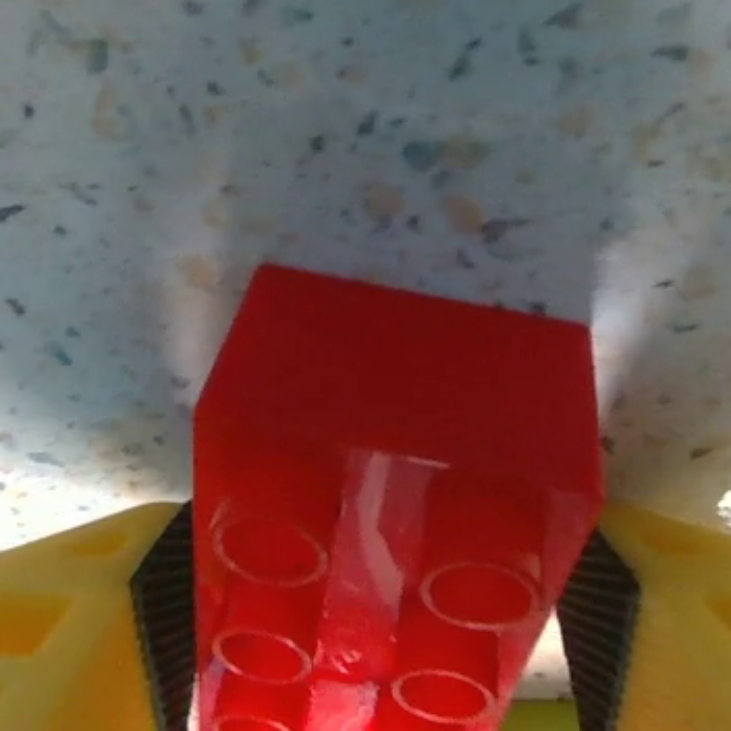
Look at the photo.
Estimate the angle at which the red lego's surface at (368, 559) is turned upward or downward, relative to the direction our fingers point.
7 deg downward
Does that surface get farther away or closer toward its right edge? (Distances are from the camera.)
closer
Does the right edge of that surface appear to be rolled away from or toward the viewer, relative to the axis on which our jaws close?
toward the viewer
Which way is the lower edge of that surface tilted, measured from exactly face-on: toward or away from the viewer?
away from the viewer
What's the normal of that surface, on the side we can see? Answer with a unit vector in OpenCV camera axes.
[-0.17, 0.66, -0.73]
